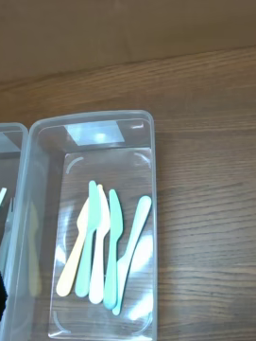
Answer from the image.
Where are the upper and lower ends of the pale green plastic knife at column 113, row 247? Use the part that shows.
column 118, row 190 and column 109, row 309
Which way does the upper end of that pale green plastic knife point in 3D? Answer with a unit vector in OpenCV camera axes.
x=0.06, y=-0.94, z=0.35
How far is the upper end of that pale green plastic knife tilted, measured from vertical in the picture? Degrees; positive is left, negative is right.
-4
